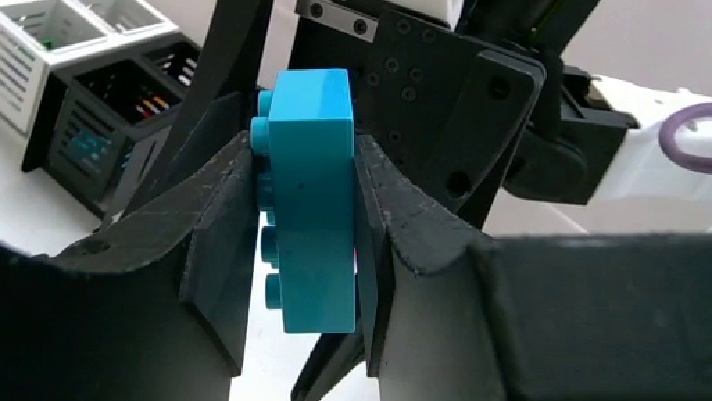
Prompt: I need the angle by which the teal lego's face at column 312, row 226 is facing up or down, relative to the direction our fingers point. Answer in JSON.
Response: {"direction": "up", "degrees": 33}

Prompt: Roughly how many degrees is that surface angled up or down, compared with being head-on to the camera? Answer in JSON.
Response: {"direction": "down", "degrees": 33}

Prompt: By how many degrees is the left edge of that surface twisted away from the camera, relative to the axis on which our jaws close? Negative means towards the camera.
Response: 0

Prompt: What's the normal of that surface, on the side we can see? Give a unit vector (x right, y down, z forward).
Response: x=0.04, y=0.50, z=-0.86

